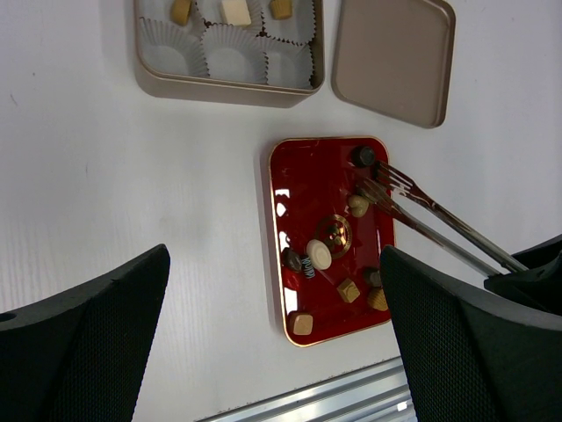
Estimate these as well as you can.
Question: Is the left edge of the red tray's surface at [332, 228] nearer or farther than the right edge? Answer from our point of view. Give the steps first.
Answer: Normal (right, down, forward): x=0.40, y=0.00, z=-0.92
Result: nearer

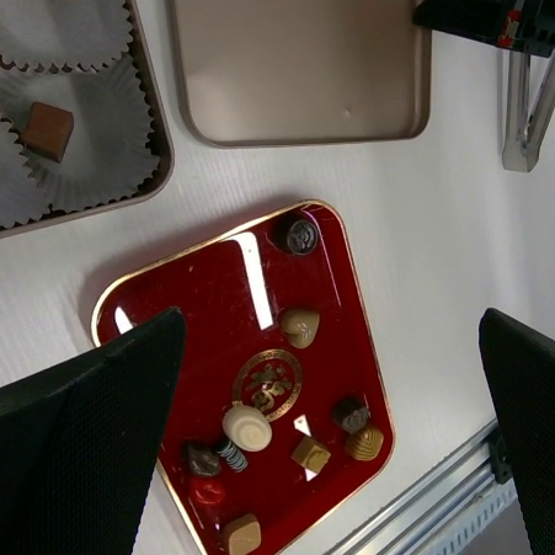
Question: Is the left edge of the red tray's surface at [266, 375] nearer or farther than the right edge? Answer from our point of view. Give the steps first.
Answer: Normal (right, down, forward): x=0.46, y=0.21, z=-0.86
Result: nearer

